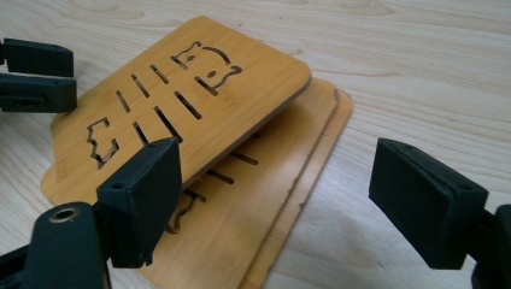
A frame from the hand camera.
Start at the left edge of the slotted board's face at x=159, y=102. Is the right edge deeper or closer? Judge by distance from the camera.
Closer
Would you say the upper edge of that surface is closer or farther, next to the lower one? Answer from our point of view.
Farther
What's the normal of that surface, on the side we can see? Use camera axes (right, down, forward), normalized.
[-0.27, -0.51, -0.82]
